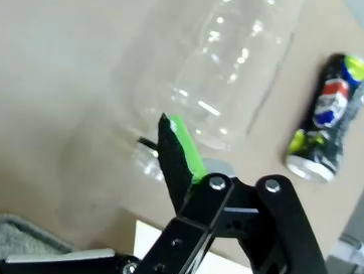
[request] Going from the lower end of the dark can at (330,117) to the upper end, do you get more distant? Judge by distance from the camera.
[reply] Yes
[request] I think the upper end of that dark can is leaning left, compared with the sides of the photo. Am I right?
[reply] No
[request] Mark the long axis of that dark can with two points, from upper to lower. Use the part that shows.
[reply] (352,55) and (302,177)
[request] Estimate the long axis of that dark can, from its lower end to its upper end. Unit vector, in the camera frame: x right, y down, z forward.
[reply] (0.52, -0.85, 0.11)
